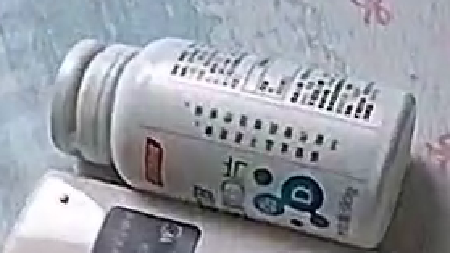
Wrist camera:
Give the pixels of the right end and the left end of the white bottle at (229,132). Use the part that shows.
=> (406,171) and (51,99)
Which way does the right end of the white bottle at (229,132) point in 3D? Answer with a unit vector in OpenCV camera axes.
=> (0.94, 0.19, -0.30)
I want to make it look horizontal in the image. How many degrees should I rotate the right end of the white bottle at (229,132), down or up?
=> turn it 12 degrees up
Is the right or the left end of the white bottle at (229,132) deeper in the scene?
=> left
